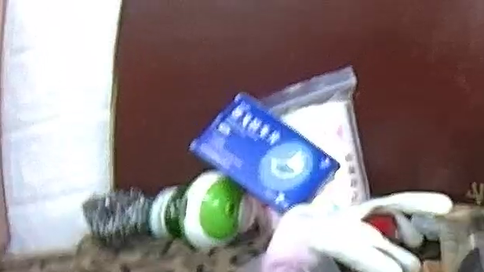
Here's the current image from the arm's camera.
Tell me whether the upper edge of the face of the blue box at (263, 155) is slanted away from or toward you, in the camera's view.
Away
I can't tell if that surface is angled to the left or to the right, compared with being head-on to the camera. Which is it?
Left
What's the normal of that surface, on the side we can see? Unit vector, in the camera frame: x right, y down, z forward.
x=-0.28, y=-0.43, z=-0.86
